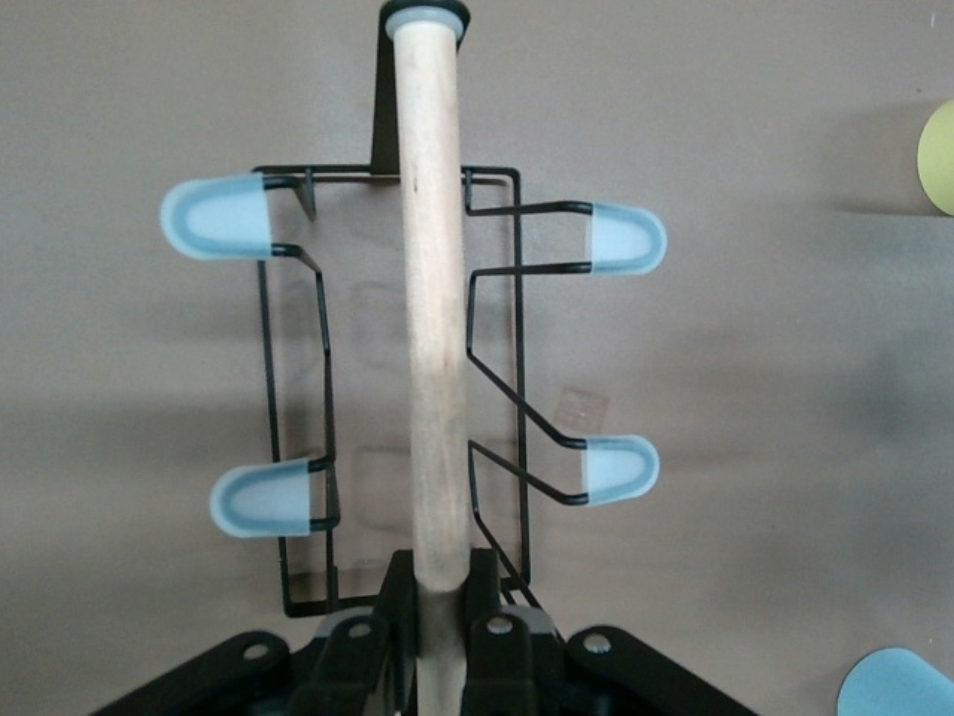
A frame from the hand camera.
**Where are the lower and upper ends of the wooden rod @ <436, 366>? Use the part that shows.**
<446, 715> and <427, 18>

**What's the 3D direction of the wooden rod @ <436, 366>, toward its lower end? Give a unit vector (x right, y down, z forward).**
(0.02, 1.00, 0.08)

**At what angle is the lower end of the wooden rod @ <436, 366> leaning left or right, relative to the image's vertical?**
2 deg right

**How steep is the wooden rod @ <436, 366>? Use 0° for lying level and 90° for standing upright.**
1 deg

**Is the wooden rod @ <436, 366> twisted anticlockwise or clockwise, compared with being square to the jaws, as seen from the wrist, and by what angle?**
0 deg

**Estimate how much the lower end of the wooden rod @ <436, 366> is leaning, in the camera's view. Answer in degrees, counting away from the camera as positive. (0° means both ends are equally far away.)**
8

